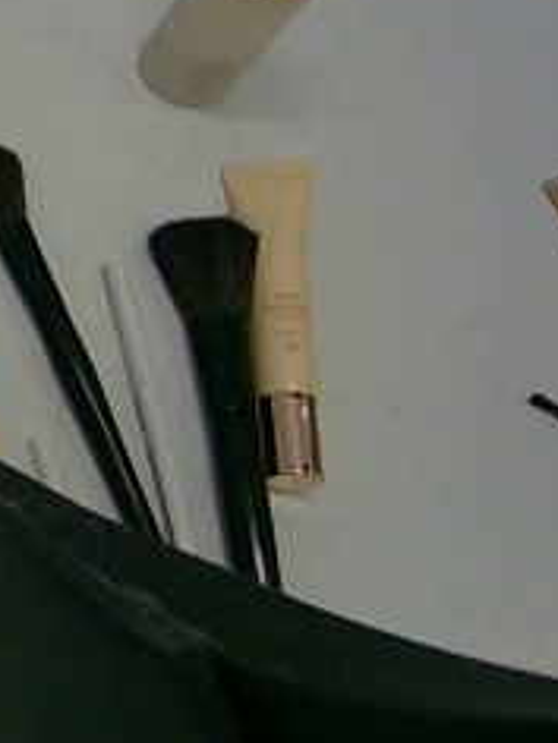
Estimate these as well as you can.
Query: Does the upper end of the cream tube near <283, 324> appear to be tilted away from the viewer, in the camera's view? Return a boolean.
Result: true
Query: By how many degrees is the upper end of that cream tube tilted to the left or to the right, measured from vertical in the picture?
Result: 3° to the left
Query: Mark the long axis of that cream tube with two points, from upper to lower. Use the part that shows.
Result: <274, 160> and <290, 489>
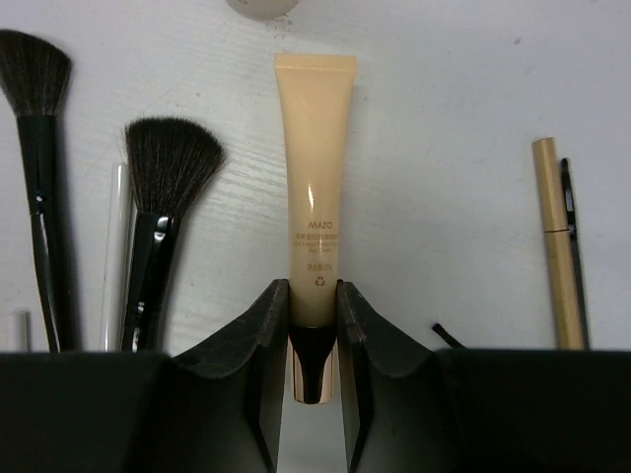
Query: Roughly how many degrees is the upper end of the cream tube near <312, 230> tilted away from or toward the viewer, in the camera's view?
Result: 1° away from the viewer
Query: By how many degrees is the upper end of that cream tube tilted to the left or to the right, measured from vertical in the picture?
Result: 1° to the right
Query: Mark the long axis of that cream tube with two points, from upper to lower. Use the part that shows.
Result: <314, 54> and <311, 403>
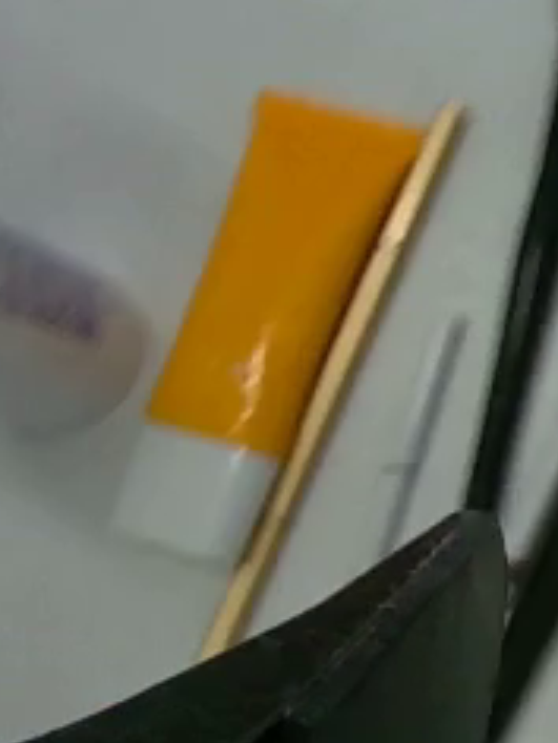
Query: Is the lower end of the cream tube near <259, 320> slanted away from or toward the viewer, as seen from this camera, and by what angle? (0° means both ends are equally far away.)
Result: 5° toward the viewer
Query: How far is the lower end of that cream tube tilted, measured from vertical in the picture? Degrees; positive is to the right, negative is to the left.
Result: -22
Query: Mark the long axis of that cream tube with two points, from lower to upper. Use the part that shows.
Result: <169, 548> and <346, 99>
